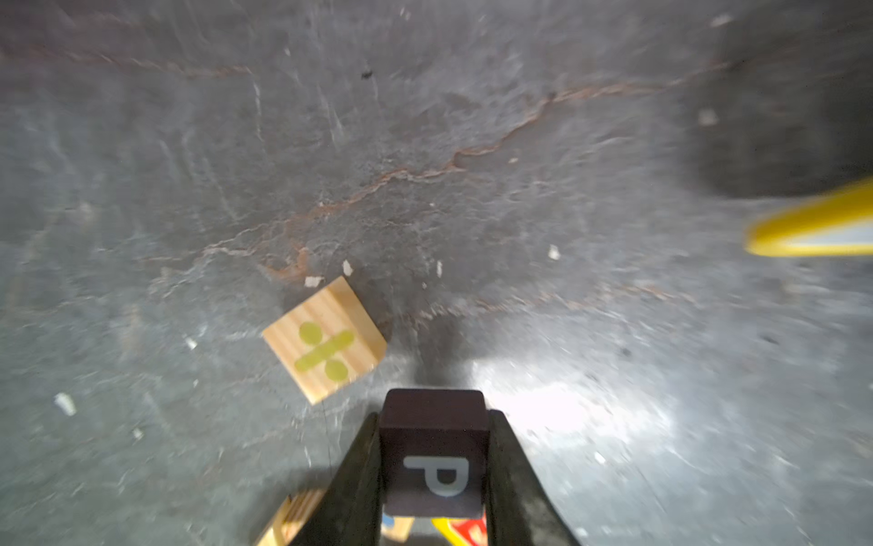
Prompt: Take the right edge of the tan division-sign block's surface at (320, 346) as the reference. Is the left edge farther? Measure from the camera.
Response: yes

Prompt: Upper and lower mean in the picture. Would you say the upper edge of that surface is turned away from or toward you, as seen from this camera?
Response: toward me

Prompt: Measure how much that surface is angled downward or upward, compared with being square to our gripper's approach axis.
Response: upward by 14°

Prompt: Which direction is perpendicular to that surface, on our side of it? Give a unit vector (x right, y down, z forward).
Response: [-0.09, 0.26, -0.96]

